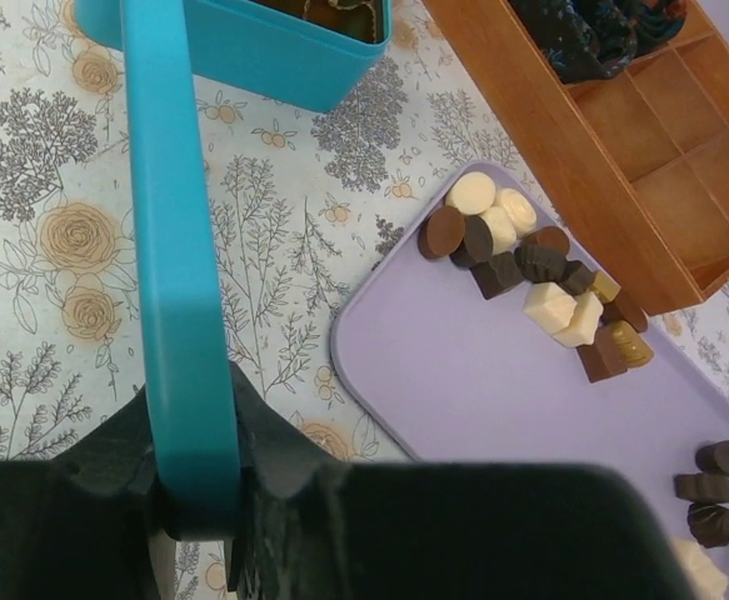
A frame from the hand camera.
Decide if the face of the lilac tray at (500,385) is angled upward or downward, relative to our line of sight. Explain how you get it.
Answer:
Normal (right, down, forward): (0.56, -0.31, -0.77)
Result: up
